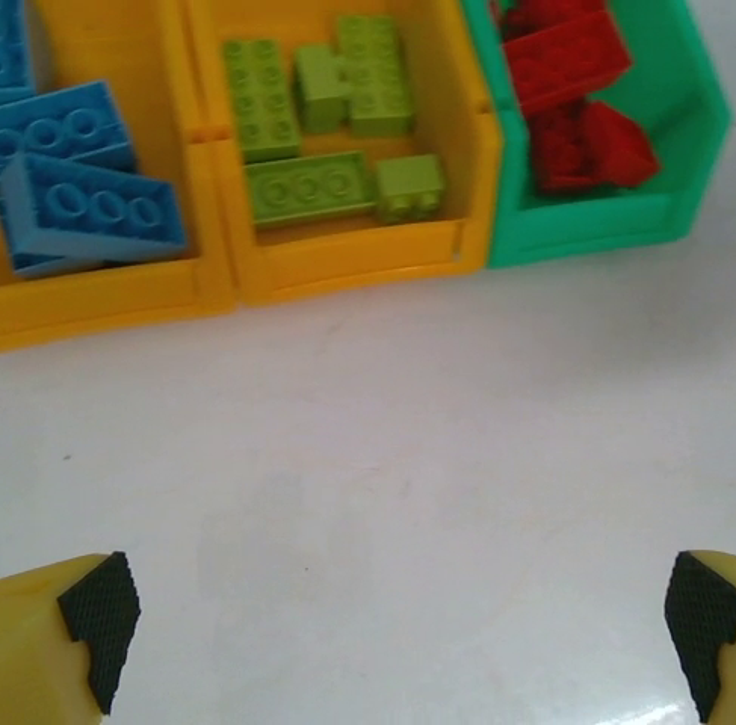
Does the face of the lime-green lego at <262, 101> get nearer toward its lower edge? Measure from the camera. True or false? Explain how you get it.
Normal (right, down, forward): x=0.14, y=-0.24, z=-0.96
Result: true
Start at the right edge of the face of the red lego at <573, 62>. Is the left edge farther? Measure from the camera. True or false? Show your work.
Normal (right, down, forward): x=0.20, y=0.01, z=-0.98
Result: false
